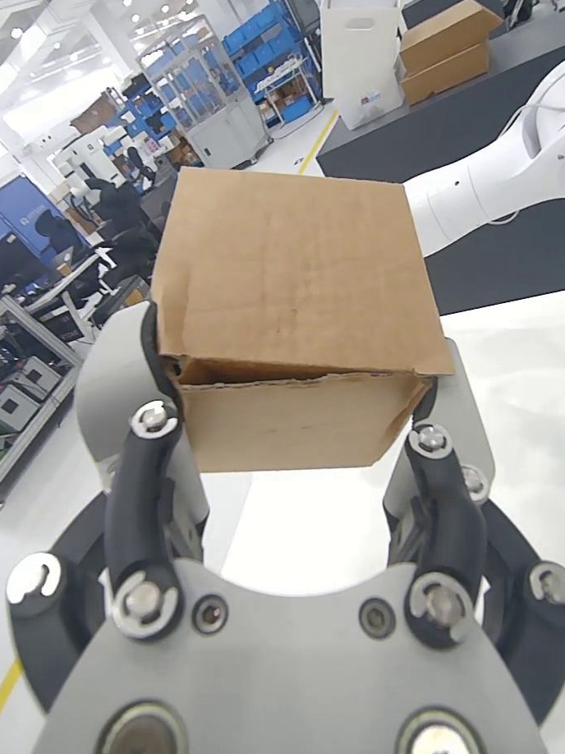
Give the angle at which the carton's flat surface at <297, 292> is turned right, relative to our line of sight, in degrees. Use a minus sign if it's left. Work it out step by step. Normal (right, down, forward): [0.05, -0.42, -0.91]
Result: 6
